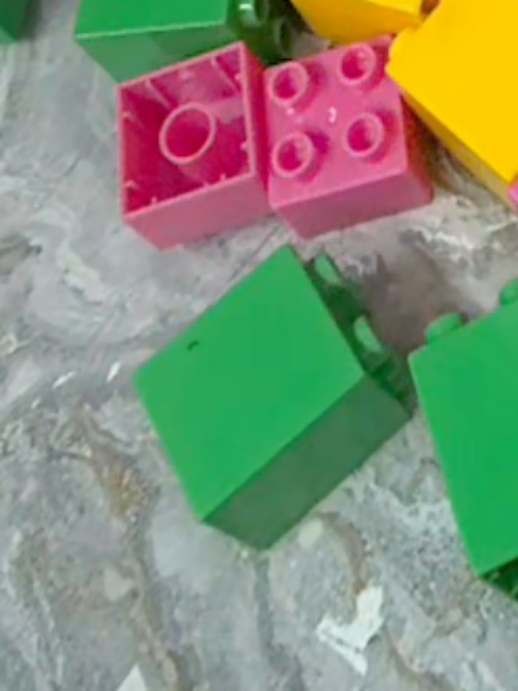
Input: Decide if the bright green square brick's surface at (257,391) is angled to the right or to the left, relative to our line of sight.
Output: left
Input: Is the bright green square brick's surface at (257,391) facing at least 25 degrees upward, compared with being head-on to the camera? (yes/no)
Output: no
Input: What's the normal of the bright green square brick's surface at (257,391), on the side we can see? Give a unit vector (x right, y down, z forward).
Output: x=-0.37, y=-0.27, z=-0.89
